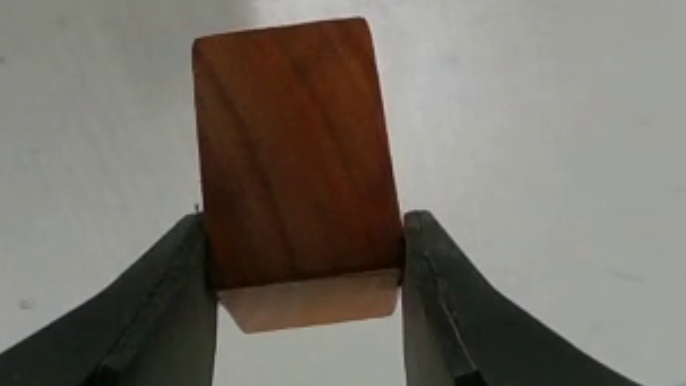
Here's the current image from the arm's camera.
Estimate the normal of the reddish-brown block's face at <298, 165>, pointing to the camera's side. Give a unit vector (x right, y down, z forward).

[0.00, -0.21, -0.98]

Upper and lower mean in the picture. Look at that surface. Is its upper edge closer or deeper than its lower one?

Deeper

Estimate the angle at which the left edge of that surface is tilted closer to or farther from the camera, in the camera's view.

3 degrees farther from the camera

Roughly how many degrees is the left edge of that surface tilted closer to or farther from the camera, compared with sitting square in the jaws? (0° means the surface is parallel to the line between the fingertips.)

1 degree closer to the camera

